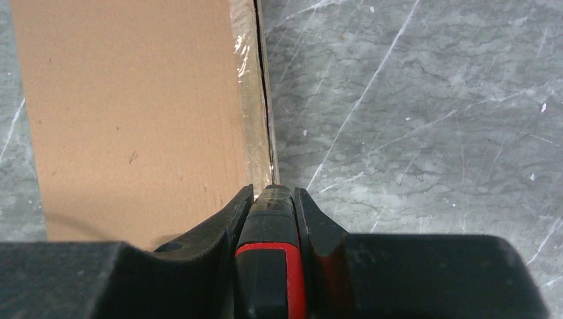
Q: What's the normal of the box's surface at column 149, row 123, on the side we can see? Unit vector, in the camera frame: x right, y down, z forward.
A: [-0.04, 0.08, -1.00]
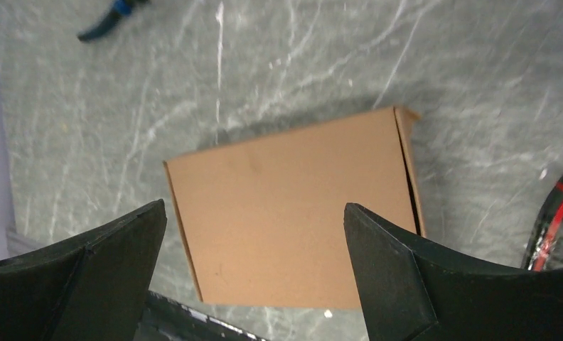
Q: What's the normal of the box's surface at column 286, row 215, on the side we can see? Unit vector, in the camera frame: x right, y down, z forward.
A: [-0.37, 0.18, -0.91]
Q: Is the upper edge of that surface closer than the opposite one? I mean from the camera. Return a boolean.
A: true
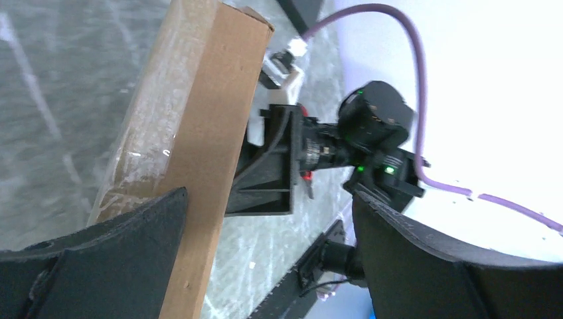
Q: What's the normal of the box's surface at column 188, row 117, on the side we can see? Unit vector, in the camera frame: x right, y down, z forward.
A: [0.43, -0.15, -0.89]
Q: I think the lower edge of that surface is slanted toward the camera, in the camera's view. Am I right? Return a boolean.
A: true
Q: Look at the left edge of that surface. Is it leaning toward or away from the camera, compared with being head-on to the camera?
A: toward the camera
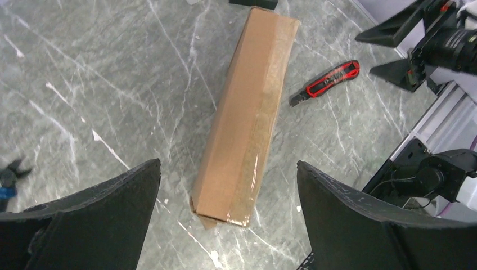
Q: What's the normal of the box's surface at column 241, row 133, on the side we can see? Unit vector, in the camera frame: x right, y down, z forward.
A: [0.14, -0.16, -0.98]
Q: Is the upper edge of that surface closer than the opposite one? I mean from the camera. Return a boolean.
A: false
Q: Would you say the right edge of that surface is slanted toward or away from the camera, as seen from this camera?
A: away from the camera
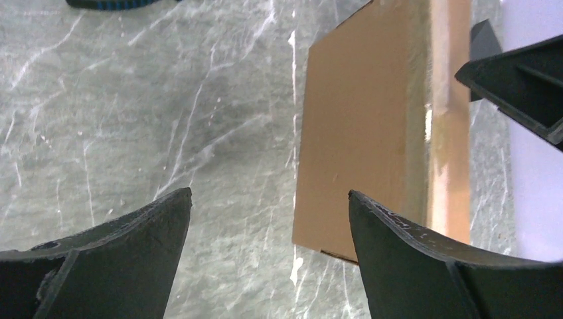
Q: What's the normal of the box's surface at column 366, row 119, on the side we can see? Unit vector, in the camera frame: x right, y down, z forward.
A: [-0.88, -0.13, -0.45]
